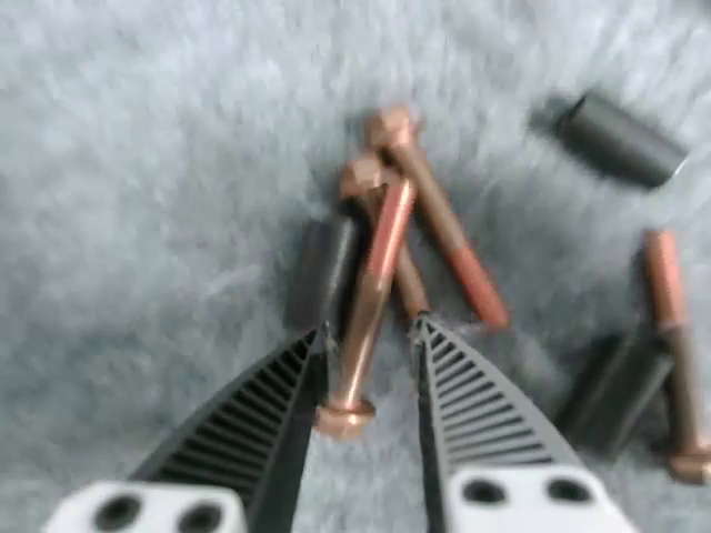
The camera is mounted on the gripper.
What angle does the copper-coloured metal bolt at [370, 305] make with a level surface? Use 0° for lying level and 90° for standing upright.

4 deg

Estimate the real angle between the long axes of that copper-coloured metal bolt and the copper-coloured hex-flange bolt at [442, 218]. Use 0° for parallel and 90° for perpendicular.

42 deg

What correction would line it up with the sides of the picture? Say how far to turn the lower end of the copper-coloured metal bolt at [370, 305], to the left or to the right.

turn it 14 deg right

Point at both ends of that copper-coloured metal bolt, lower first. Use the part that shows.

[338, 437] and [401, 178]

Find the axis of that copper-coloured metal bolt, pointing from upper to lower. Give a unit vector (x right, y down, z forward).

[-0.24, 0.97, -0.02]

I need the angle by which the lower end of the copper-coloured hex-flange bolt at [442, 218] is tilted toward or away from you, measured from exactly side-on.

1 deg away

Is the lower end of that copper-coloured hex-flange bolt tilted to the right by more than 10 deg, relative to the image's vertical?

yes

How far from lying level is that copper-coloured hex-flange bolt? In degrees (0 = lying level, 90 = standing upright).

5 deg

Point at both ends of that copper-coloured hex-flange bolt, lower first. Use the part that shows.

[500, 328] and [384, 108]

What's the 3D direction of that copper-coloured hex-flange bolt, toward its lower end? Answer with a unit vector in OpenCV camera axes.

[0.47, 0.88, 0.01]

